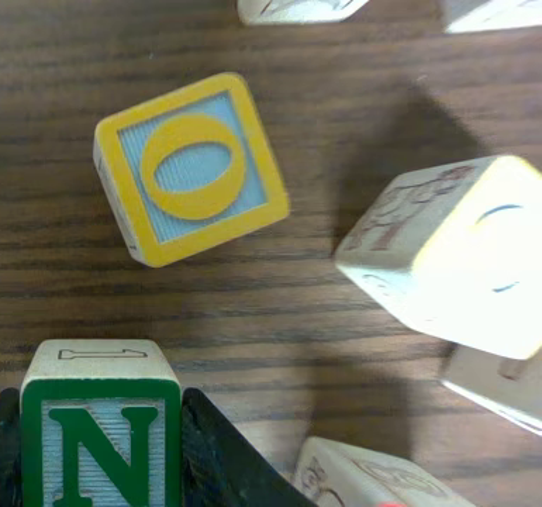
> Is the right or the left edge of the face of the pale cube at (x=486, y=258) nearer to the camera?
The left edge
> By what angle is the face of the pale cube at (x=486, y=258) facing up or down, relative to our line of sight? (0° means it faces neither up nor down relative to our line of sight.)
4° down
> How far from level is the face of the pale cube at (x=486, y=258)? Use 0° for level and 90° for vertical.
1°
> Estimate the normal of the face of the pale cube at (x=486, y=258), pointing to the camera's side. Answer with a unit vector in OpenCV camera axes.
(0.37, 0.04, -0.93)
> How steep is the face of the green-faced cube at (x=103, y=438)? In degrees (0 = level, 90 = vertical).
5°
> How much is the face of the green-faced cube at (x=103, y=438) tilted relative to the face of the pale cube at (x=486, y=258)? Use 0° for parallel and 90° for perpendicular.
6°
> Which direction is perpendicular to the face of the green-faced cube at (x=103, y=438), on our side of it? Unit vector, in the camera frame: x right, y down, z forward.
(0.38, -0.05, -0.92)
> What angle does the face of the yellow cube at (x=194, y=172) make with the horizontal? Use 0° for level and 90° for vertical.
1°
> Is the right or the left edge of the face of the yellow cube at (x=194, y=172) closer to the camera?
The left edge
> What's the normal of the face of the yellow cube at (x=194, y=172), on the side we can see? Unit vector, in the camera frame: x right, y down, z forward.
(0.38, 0.03, -0.92)
